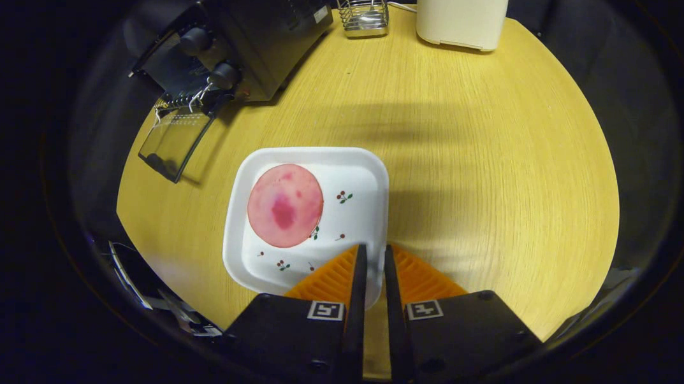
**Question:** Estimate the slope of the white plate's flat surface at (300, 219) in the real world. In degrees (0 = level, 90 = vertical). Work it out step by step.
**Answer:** Normal (right, down, forward): x=-0.24, y=-0.23, z=-0.94
Up: x=-0.26, y=-0.26, z=-0.93
Result: 2 degrees

